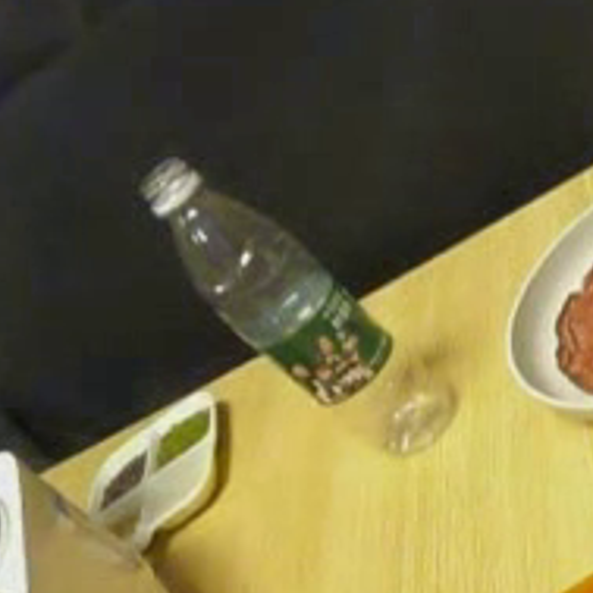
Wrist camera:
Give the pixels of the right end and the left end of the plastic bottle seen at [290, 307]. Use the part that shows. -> [437, 437] and [154, 169]
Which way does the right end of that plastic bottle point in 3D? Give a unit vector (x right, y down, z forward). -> x=0.67, y=0.70, z=0.26
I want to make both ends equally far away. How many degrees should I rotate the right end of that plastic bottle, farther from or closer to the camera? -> turn it 16 degrees closer to the camera
